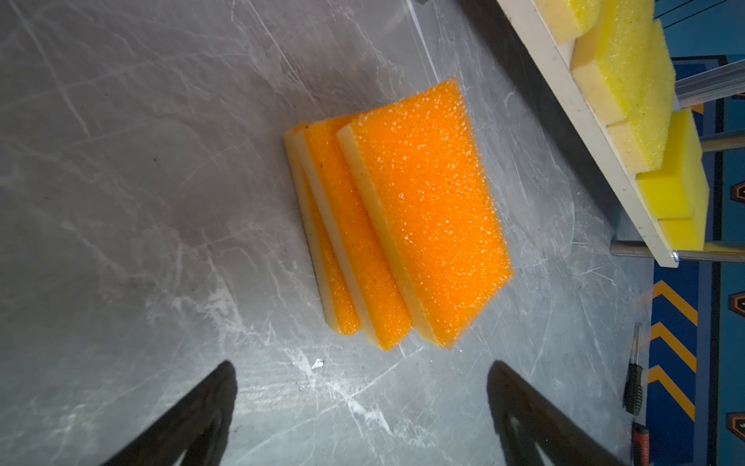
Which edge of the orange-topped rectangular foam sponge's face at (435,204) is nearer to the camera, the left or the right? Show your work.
Normal (right, down, forward): [0.51, 0.02, -0.86]
Result: left
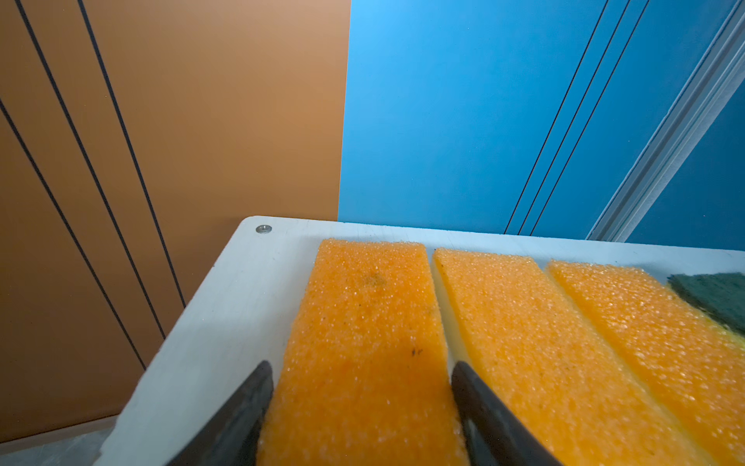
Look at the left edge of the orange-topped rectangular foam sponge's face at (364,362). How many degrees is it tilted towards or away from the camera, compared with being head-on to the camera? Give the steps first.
Normal (right, down, forward): [0.08, -0.87, -0.49]
Result: 5° towards
